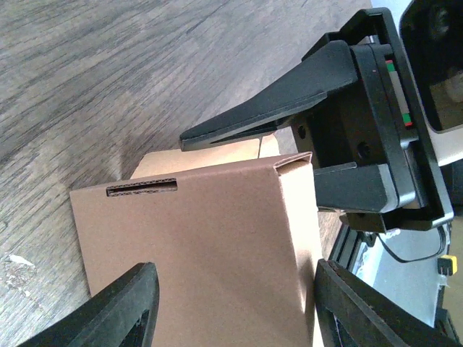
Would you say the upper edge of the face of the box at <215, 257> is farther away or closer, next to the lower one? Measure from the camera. Closer
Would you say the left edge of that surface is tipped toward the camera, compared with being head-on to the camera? No
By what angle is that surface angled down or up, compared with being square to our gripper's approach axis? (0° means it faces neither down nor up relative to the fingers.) Up by 13 degrees
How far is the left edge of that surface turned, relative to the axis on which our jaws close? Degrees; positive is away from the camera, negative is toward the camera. 35
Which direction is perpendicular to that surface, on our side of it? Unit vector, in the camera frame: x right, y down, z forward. (-0.59, 0.17, -0.79)
